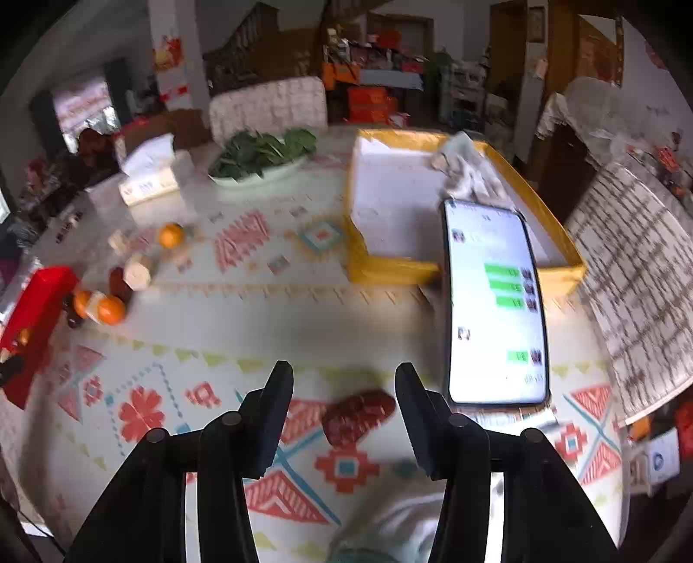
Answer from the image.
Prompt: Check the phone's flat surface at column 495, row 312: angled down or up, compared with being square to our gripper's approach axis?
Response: Up

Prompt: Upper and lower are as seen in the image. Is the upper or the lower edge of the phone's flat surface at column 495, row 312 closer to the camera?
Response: The lower edge

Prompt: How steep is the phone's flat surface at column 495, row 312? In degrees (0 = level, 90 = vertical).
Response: 14 deg

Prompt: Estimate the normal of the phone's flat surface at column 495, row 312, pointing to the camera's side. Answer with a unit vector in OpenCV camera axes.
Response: (-0.08, -0.47, -0.88)

